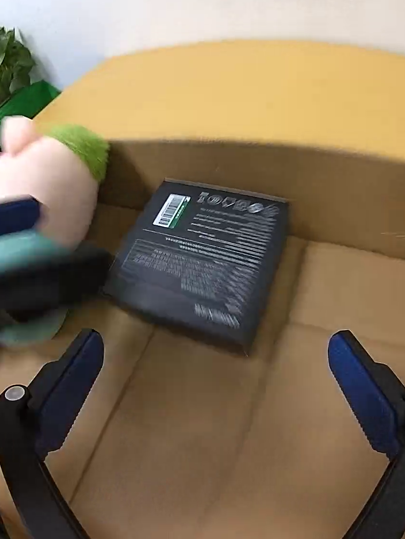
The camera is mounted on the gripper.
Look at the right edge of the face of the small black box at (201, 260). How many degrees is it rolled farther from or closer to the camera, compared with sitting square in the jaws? closer to the camera by 10 degrees
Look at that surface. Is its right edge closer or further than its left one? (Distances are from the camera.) closer
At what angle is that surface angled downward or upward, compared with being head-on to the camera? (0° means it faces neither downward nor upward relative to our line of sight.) upward by 30 degrees
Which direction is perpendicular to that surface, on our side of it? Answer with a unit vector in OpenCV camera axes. [-0.21, -0.46, -0.86]
